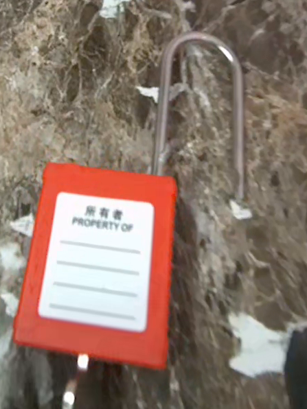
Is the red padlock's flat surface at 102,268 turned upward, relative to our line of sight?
yes
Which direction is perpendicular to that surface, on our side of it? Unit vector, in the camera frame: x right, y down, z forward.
x=0.06, y=-0.29, z=-0.95
